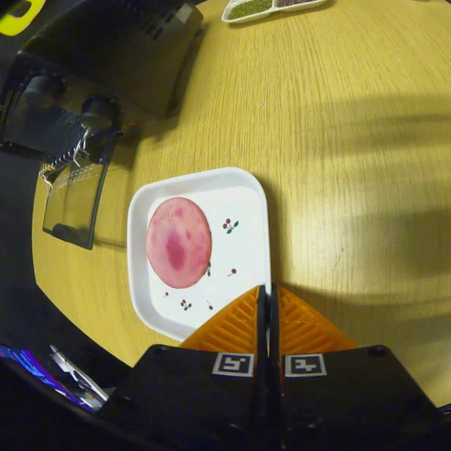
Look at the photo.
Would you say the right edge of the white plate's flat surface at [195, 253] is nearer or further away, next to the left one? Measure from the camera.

nearer

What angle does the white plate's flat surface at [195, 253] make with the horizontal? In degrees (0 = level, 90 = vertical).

4 deg

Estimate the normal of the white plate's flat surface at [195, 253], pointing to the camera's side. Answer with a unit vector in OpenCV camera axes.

[-0.52, -0.01, -0.85]

